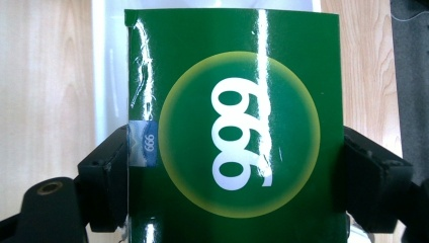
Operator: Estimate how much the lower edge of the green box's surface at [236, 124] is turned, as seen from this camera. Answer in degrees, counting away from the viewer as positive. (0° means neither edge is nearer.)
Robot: 0
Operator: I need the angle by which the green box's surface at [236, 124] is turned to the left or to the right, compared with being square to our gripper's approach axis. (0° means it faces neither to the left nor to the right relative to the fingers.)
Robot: Right by 2 degrees
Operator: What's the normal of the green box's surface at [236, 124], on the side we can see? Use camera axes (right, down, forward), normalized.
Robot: [0.04, 0.00, -1.00]
